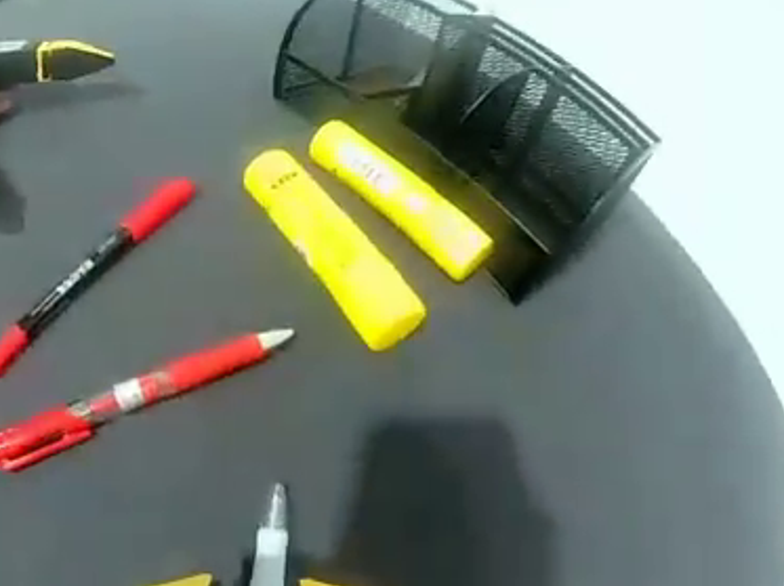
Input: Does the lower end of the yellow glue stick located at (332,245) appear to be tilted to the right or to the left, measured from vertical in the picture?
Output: To the right
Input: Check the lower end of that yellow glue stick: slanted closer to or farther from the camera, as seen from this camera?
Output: Closer to the camera
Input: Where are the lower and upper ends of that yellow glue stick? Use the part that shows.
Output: (402,338) and (256,156)
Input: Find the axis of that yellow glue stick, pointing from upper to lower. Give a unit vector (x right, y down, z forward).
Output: (0.58, 0.75, -0.33)
